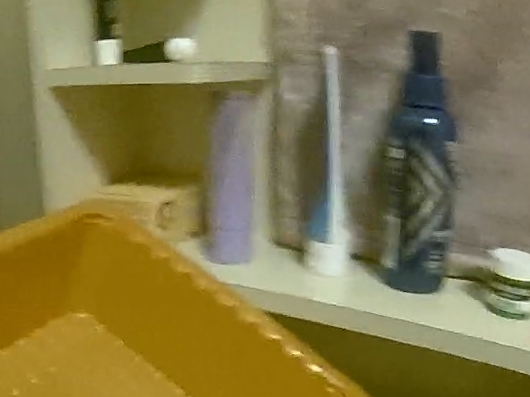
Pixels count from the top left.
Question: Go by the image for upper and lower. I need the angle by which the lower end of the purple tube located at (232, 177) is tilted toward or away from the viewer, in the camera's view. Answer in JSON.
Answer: {"direction": "away", "degrees": 9}

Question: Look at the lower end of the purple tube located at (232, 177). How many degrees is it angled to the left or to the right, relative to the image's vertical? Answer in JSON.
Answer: {"direction": "left", "degrees": 2}

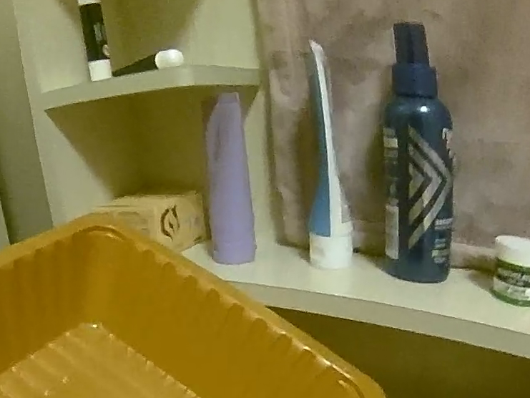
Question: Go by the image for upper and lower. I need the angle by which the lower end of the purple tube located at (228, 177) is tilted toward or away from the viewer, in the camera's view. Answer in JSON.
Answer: {"direction": "away", "degrees": 6}

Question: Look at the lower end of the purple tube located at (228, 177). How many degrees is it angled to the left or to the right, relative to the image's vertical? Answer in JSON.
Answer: {"direction": "right", "degrees": 4}

